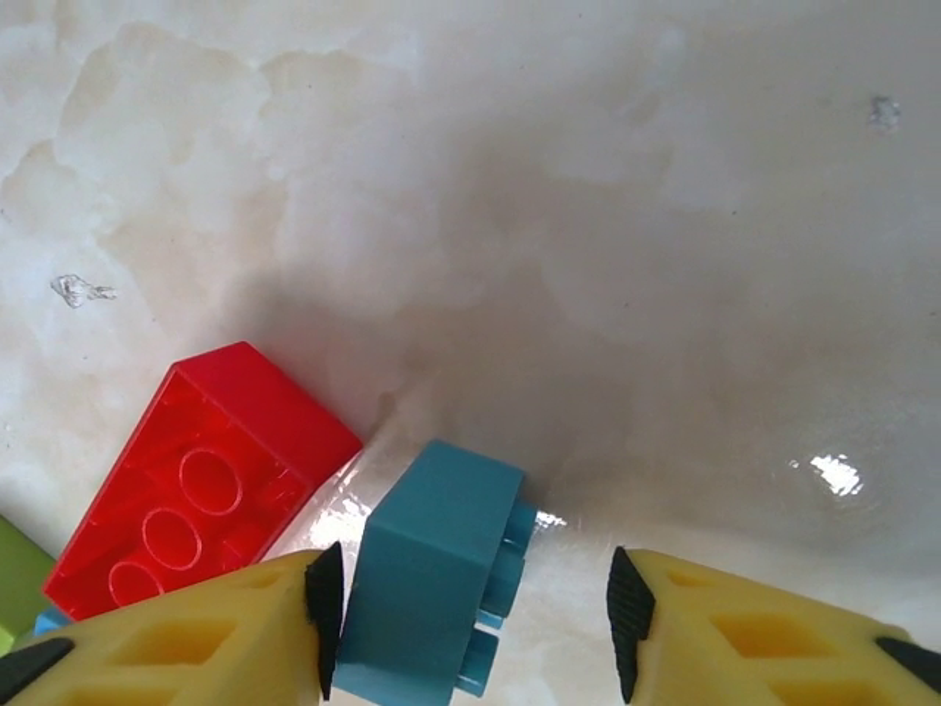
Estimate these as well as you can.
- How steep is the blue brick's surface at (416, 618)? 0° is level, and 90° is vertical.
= 6°
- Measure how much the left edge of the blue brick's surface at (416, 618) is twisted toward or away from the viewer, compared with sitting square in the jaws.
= 9° away
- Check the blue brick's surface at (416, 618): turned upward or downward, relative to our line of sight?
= Down
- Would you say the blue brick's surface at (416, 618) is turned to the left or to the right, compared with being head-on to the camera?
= Left
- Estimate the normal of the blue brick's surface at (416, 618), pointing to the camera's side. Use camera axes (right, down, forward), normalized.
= [-0.16, 0.17, -0.97]
